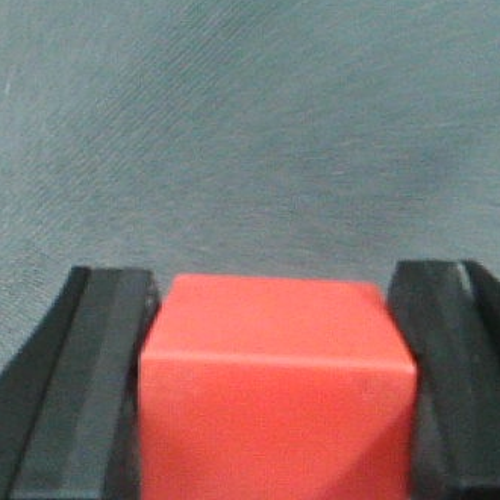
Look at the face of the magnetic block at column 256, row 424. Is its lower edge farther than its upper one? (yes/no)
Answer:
Yes
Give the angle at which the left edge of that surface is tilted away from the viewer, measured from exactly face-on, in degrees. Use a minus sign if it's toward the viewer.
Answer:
0
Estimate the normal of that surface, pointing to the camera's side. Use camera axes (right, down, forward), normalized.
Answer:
x=-0.01, y=0.45, z=-0.89
